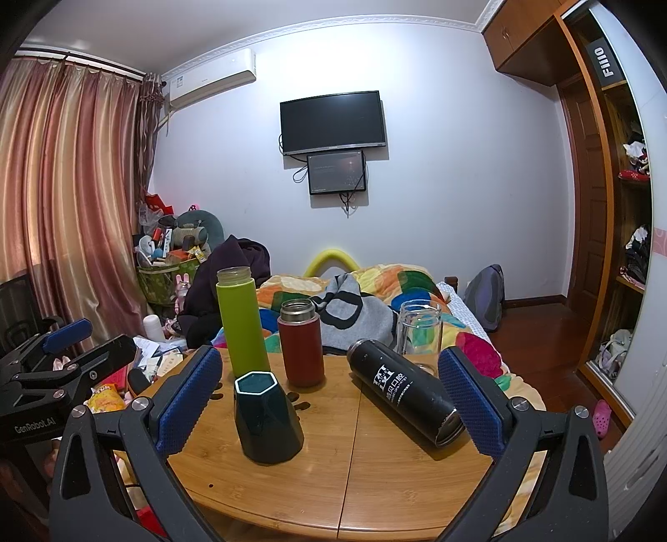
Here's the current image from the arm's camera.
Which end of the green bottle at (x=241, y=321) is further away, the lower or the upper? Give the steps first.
Ends: lower (x=251, y=375); upper (x=234, y=267)
Axis, upper to lower (right, down, forward): [0.05, 0.98, 0.17]
Result: Lower.
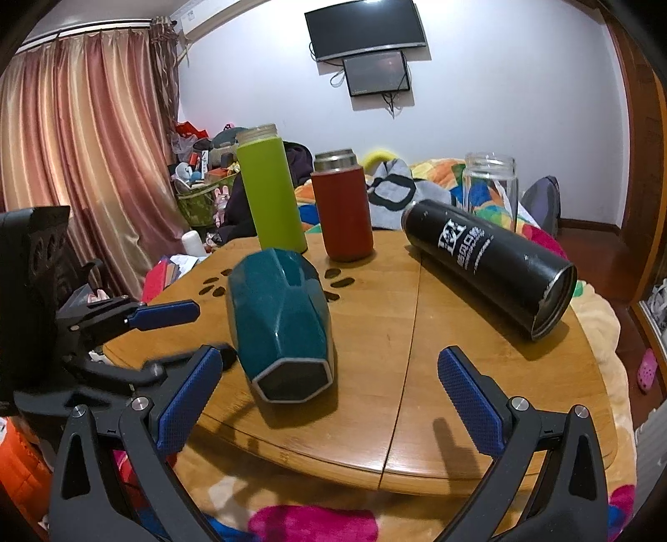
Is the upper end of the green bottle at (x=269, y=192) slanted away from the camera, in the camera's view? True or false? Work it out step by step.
Ends: upper (x=253, y=127); lower (x=287, y=257)
Axis, lower to upper (right, down, forward): [-0.18, -0.86, -0.47]
Result: False.
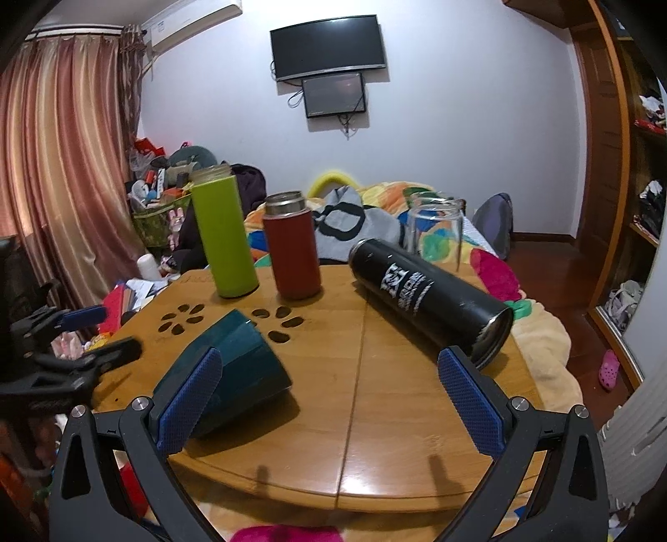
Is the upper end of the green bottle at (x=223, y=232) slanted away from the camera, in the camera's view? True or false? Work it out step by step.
Ends: upper (x=210, y=166); lower (x=239, y=296)
Axis, lower to upper (right, down, forward): [-0.09, -0.91, -0.41]
Result: False.
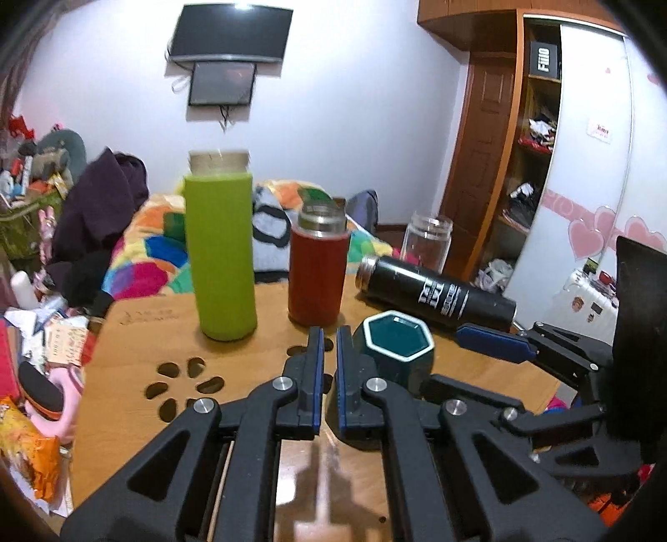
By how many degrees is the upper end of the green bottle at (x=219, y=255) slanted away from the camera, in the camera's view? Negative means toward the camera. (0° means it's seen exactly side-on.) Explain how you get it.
Ends: upper (x=218, y=170); lower (x=229, y=340)
Axis, lower to upper (right, down, forward): [0.12, -0.89, -0.45]
Result: -27
